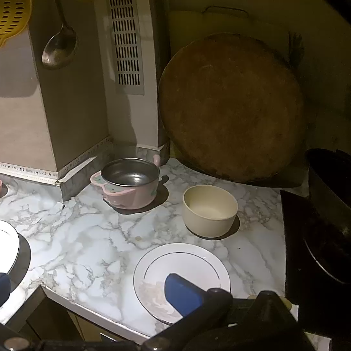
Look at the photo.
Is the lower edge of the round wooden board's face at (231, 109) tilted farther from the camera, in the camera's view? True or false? True.
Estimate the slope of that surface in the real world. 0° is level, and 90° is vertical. 88°.
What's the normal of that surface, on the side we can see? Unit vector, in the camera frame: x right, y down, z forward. (-0.24, 0.49, -0.84)
